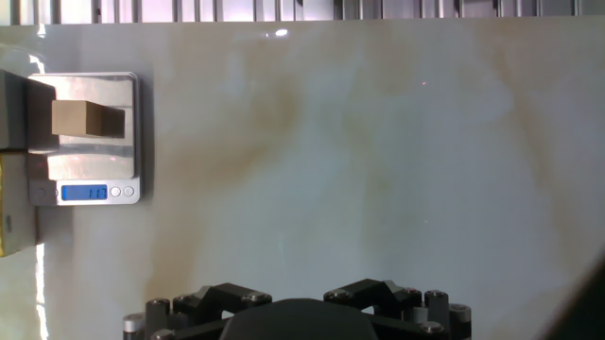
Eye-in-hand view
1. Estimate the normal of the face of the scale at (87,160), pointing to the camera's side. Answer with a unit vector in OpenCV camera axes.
[0.02, 0.02, -1.00]
